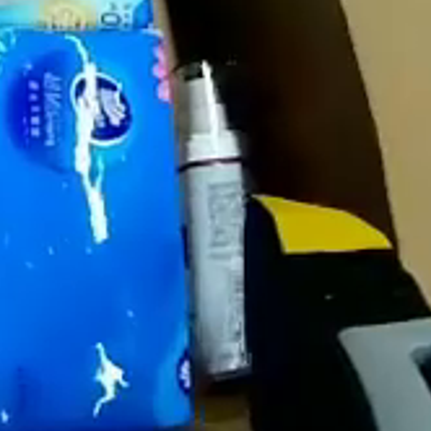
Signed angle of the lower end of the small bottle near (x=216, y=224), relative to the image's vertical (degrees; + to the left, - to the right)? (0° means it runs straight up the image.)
-4

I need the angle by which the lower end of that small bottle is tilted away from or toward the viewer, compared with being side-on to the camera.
toward the viewer by 3°

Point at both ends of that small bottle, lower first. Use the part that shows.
(x=223, y=382) and (x=198, y=64)

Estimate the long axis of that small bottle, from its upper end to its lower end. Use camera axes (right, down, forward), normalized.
(0.11, 0.99, -0.07)

